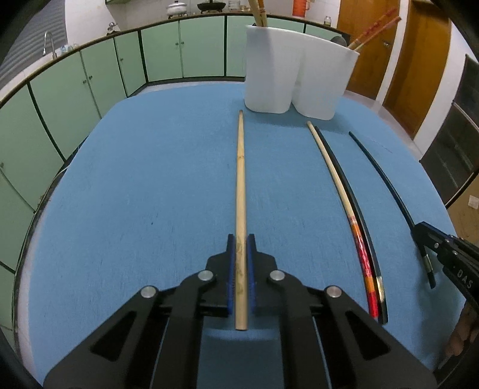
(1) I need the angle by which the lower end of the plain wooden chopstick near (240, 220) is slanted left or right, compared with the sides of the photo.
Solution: 0°.
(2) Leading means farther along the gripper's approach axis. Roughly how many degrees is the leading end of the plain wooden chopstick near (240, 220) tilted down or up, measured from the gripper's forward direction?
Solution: Up by 38°.
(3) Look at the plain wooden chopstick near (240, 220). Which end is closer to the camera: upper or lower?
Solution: Lower.
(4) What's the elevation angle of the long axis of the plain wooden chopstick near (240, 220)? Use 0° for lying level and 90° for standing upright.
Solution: 0°.
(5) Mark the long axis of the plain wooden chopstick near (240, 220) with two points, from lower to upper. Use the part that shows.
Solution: (241, 330) and (240, 110)
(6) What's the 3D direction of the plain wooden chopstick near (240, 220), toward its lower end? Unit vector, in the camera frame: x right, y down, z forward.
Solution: (0.00, 0.79, -0.61)
